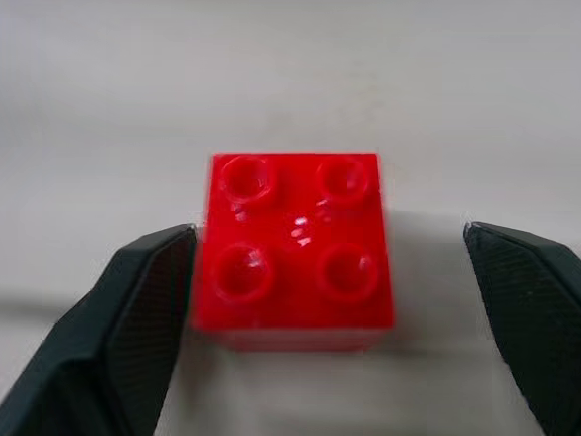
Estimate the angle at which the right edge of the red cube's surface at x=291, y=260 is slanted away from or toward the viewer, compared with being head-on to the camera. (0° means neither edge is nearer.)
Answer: Toward by 1°.
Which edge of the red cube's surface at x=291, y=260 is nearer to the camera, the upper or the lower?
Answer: Lower.
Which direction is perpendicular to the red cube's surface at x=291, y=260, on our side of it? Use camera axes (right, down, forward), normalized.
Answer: (-0.02, -0.39, -0.92)
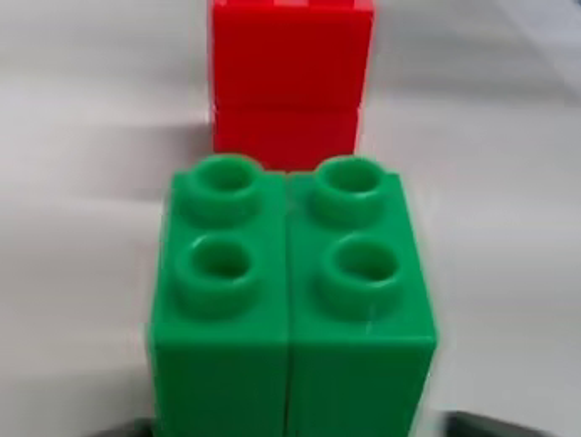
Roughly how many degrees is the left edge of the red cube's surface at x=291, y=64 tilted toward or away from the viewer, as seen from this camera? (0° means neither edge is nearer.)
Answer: Toward by 5°.
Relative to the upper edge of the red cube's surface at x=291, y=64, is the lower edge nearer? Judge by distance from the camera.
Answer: No.
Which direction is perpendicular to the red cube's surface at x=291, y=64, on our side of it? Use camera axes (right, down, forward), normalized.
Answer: (0.09, 0.52, -0.85)
